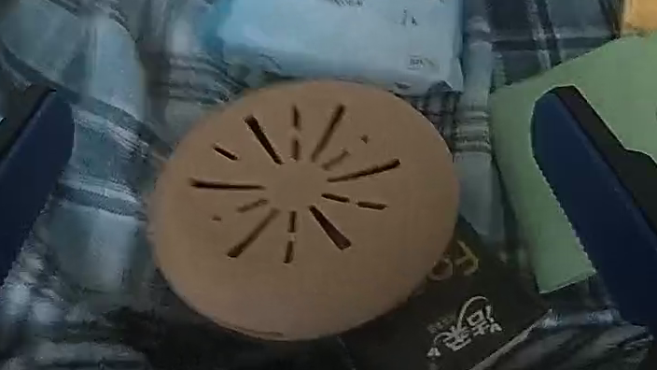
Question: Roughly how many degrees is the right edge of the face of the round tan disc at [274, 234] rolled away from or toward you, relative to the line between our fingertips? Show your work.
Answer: Normal (right, down, forward): [-0.17, -0.55, -0.82]
Line between the fingertips: [1.00, -0.01, 0.06]
Result: 12° toward me

